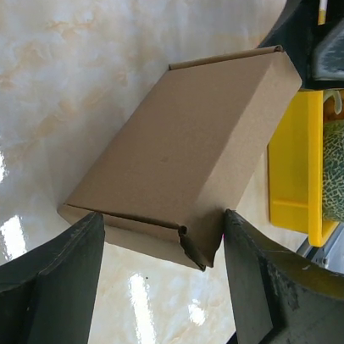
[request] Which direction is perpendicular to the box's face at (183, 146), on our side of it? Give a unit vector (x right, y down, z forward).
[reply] x=-0.42, y=-0.69, z=-0.60
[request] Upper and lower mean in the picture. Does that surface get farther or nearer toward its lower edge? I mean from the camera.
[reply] Nearer.
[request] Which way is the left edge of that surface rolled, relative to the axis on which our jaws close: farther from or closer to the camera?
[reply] Farther.
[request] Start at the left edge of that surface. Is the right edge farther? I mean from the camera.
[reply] No.
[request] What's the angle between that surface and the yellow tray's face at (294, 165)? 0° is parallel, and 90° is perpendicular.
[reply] 56 deg.
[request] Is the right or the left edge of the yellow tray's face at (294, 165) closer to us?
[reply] Right.
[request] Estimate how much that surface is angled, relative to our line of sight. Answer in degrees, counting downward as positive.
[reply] 11
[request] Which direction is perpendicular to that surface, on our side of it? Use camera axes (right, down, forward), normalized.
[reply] x=-0.77, y=0.18, z=-0.61
